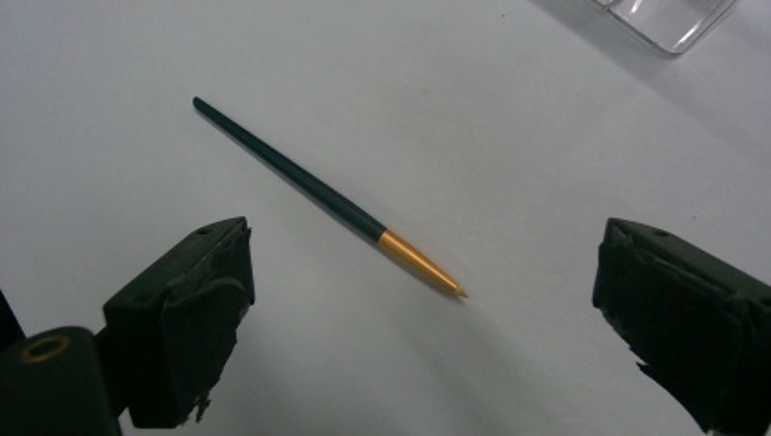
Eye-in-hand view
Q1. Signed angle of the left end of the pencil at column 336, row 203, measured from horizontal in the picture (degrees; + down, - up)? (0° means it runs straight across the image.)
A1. -36

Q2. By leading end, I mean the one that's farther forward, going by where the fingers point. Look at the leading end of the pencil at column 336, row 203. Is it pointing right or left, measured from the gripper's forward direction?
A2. Left.

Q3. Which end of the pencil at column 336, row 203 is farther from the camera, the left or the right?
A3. The left end.

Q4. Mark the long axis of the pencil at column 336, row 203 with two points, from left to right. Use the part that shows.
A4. column 192, row 100 and column 466, row 296

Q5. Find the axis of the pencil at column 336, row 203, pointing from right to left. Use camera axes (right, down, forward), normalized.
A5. (-0.80, -0.56, 0.23)

